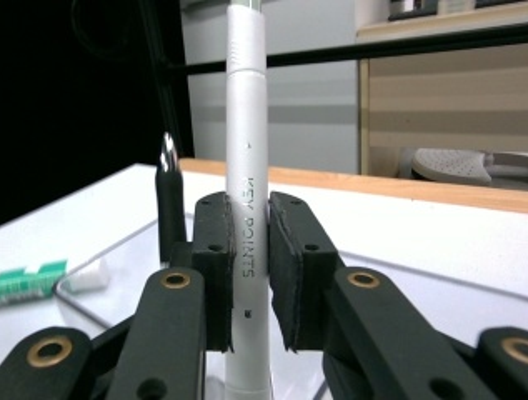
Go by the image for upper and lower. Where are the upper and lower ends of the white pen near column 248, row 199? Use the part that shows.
column 244, row 0 and column 252, row 399
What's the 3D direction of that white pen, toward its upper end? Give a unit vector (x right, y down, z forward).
x=-0.03, y=-0.99, z=0.16
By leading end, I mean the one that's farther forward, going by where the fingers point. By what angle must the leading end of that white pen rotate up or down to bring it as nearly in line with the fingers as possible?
turn it 62 deg down
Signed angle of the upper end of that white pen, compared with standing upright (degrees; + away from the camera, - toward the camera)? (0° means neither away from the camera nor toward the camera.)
34
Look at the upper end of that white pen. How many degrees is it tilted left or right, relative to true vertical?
7 deg right
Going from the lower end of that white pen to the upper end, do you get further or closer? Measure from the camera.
further
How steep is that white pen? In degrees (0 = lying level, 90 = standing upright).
56 deg
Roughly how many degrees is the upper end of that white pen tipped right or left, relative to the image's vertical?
1 deg left
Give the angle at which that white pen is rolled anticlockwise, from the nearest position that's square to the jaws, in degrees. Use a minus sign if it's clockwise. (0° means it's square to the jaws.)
1
